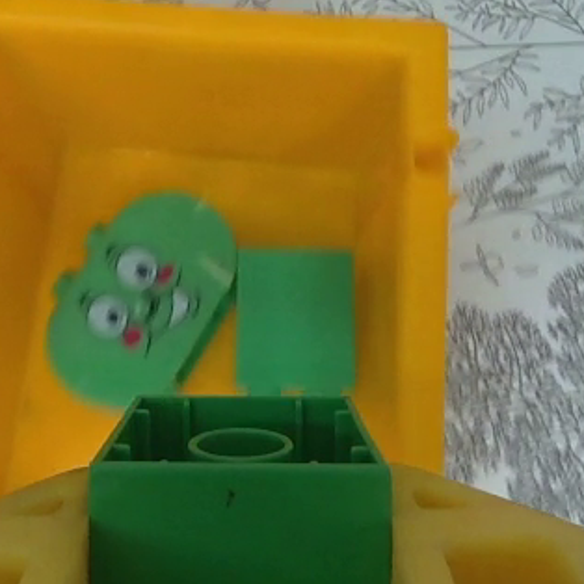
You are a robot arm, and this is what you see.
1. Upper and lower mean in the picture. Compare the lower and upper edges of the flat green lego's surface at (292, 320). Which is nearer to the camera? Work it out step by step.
Normal (right, down, forward): x=0.03, y=-0.19, z=-0.98
Result: The lower edge.
